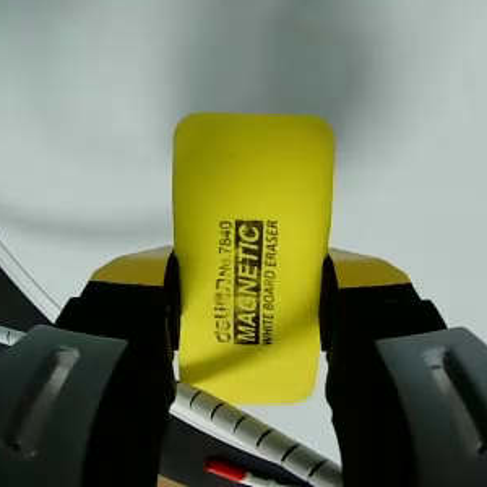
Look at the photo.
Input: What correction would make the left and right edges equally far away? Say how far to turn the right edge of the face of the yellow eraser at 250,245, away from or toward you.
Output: Turn it 1° toward me
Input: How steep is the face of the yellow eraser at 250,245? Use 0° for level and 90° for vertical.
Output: 9°
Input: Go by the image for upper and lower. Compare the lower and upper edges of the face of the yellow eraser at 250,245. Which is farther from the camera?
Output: Lower
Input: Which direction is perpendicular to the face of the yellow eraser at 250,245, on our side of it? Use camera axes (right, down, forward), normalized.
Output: [0.00, 0.25, -0.97]
